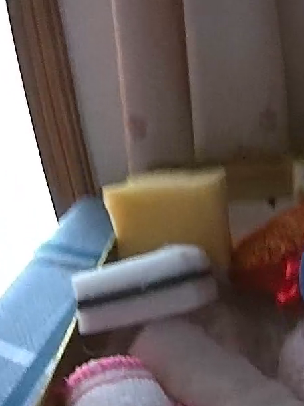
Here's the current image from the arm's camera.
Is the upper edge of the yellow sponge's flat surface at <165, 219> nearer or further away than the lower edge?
Nearer.
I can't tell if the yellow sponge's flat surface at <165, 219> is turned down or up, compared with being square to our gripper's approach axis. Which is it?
Up.
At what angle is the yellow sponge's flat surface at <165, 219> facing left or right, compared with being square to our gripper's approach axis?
Left by 14 deg.
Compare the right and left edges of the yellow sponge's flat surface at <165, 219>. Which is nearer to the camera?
Right.
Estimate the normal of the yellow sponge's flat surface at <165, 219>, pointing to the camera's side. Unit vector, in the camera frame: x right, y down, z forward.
[-0.17, 0.26, -0.95]
